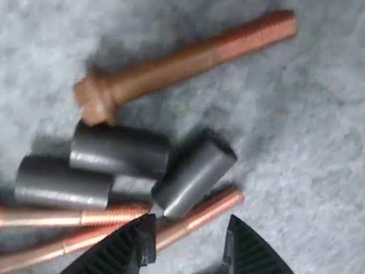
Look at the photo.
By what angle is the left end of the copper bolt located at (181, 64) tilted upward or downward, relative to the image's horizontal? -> down by 22°
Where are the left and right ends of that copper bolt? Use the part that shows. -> (76, 105) and (296, 19)
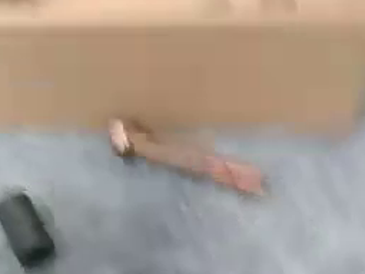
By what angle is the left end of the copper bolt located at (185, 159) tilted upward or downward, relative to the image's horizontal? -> up by 17°
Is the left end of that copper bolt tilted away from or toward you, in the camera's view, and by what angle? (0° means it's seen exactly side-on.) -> away by 9°
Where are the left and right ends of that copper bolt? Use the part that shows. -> (105, 134) and (267, 184)
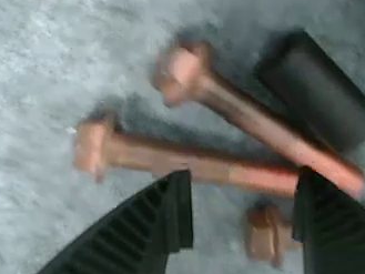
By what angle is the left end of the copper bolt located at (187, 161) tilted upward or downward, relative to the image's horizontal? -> up by 11°
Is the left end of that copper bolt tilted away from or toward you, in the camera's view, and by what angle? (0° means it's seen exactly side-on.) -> toward by 14°
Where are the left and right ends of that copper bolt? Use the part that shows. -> (75, 140) and (296, 182)
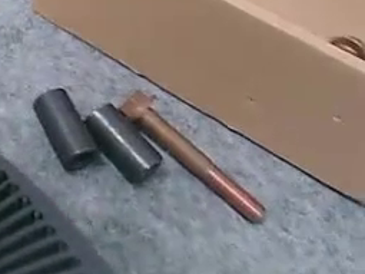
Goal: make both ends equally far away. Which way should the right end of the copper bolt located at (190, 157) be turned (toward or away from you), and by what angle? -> turn it toward me by 6°
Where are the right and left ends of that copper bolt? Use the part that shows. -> (262, 220) and (125, 100)
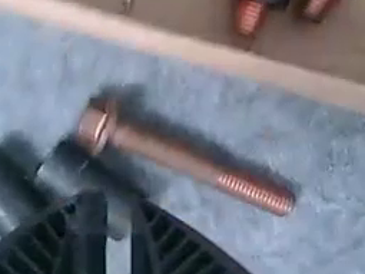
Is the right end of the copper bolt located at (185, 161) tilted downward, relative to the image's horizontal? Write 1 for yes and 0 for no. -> 1
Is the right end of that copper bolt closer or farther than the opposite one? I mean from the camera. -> farther
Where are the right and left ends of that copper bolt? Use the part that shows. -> (293, 207) and (81, 116)
